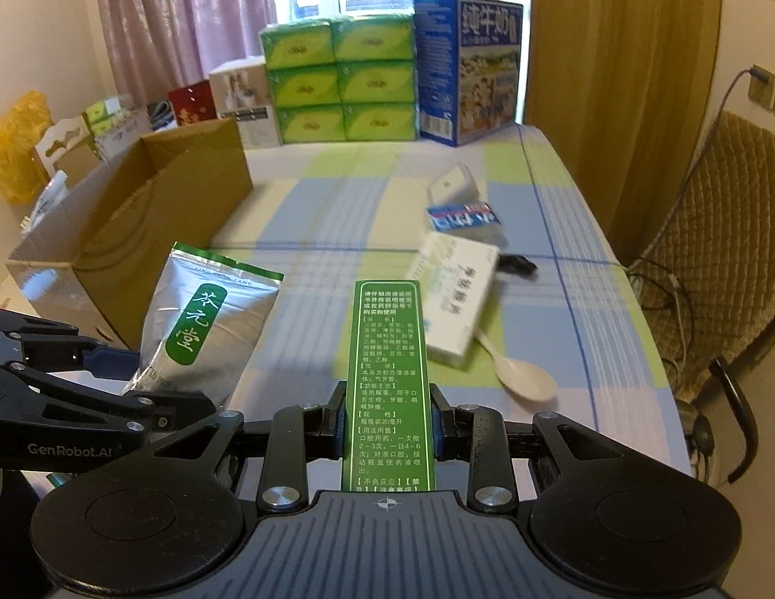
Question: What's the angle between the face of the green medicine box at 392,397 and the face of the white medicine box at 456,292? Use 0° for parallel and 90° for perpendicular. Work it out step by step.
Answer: Normal (right, down, forward): x=-0.02, y=-0.68, z=-0.73
Other normal: x=-0.13, y=-0.56, z=-0.82
Result: 11 degrees

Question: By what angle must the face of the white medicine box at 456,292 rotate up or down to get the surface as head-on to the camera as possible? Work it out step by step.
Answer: Normal (right, down, forward): x=-0.13, y=-0.56, z=-0.82
Result: turn it 35 degrees down

